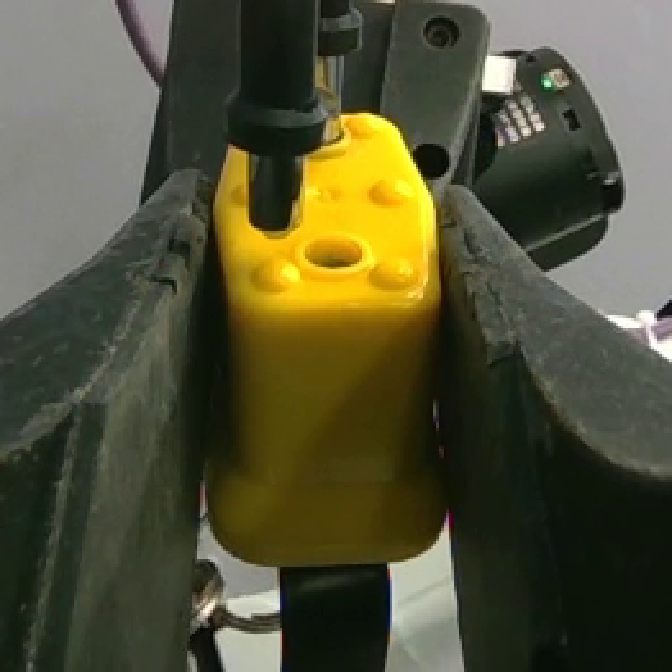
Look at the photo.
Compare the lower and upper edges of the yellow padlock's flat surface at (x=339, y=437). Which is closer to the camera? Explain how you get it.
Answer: Normal (right, down, forward): [0.06, 0.52, -0.85]
Result: Upper
